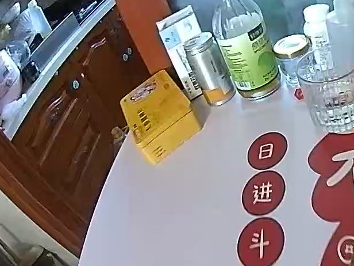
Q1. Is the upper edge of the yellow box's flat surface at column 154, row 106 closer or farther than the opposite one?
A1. Farther.

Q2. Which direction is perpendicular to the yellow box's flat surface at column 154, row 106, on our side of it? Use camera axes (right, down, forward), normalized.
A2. [-0.48, -0.69, -0.54]

